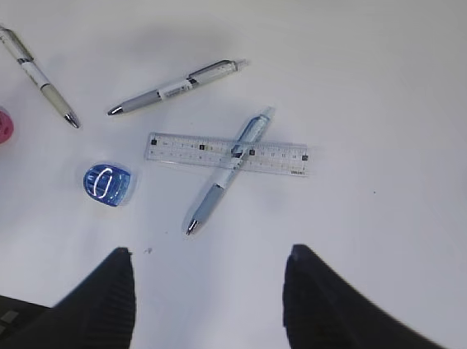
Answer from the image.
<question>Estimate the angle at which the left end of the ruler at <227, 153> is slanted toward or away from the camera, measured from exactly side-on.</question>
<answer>6 deg away.</answer>
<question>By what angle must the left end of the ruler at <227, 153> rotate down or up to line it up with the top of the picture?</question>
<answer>Turn it 7 deg down.</answer>
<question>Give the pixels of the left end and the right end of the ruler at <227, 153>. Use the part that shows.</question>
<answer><146, 144> and <309, 163></answer>
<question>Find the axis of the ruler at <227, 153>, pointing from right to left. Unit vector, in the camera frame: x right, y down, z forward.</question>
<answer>(-0.99, -0.13, 0.08)</answer>
